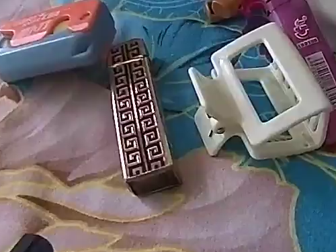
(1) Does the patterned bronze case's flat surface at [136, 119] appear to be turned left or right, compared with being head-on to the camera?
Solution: left
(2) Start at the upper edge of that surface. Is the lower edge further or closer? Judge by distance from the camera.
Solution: closer
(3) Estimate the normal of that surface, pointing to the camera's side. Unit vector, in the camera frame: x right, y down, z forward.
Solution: [-0.27, -0.55, -0.79]
